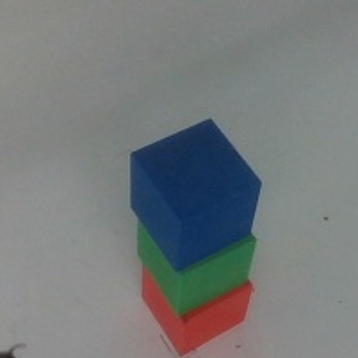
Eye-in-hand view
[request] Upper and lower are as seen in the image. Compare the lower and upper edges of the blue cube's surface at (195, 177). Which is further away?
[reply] the upper edge
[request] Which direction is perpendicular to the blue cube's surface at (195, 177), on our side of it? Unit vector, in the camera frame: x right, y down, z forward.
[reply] (0.00, -0.59, -0.80)
